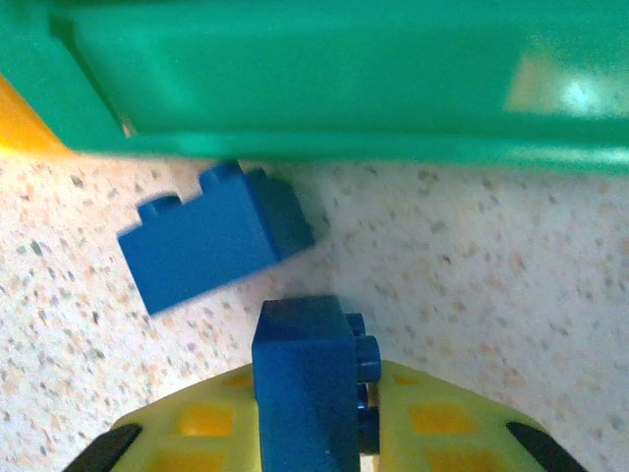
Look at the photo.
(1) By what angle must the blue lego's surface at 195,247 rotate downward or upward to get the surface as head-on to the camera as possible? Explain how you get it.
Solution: Normal (right, down, forward): [-0.20, 0.06, -0.98]
Result: Turn it upward by 6 degrees
